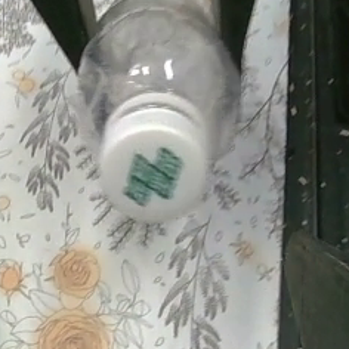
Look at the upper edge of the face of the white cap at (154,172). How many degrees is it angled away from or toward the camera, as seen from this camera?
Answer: 23° toward
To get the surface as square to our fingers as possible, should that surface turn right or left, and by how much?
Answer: turn it 5° right
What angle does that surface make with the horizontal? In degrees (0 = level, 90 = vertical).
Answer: 53°
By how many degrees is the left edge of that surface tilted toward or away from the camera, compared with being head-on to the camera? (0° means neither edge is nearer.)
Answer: 2° away
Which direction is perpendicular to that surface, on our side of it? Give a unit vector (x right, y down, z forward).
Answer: (-0.01, 0.40, -0.92)
